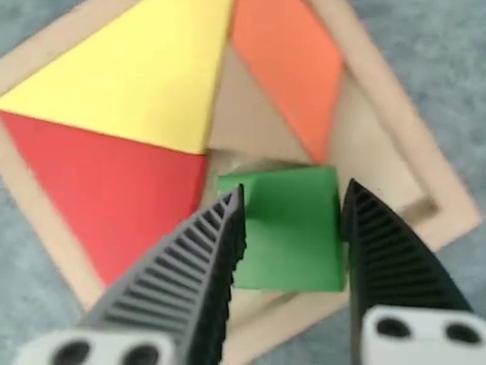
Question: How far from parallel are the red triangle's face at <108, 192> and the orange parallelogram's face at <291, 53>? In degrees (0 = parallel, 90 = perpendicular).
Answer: 2 degrees

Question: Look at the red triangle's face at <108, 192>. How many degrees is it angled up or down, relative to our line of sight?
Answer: 7 degrees down

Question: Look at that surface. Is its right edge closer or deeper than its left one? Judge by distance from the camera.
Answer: closer

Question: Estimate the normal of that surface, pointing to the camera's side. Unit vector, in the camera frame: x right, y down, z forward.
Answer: (-0.18, 0.09, -0.98)

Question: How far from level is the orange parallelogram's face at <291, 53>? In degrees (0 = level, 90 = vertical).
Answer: 2 degrees

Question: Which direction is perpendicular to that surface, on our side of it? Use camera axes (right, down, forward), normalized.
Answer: (-0.18, 0.13, -0.98)

